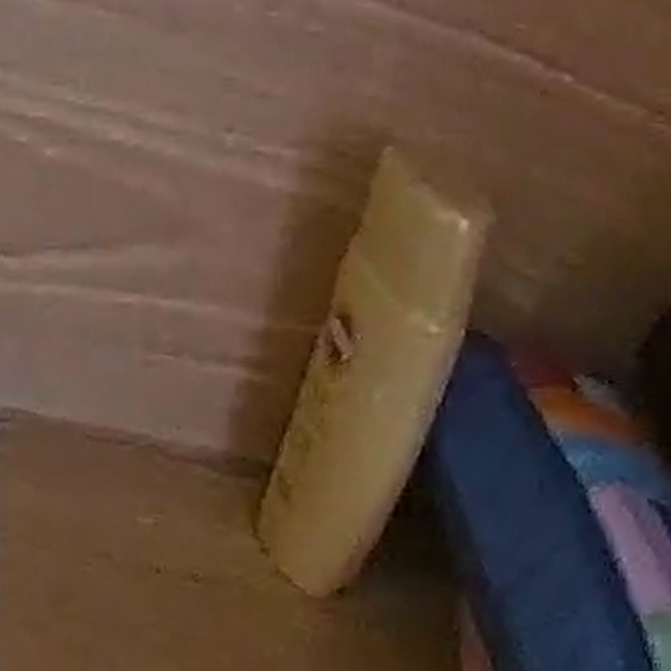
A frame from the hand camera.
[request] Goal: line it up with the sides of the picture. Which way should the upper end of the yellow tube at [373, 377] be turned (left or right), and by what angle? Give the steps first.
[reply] Ends: upper [436, 164]; lower [294, 585]
Result: Turn it left by 19 deg
